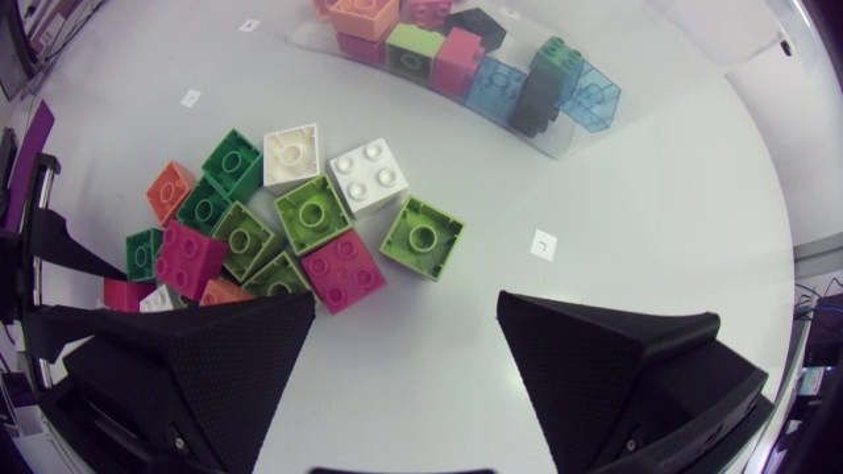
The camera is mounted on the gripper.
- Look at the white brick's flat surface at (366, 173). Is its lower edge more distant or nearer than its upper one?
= nearer
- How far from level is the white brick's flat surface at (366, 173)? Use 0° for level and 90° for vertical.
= 1°
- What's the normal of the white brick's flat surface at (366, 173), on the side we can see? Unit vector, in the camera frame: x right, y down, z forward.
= [0.10, -0.15, -0.98]
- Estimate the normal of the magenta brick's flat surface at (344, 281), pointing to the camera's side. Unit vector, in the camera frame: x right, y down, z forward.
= [0.06, -0.15, -0.99]
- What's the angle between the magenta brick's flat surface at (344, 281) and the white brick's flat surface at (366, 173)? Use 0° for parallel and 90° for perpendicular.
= 2°
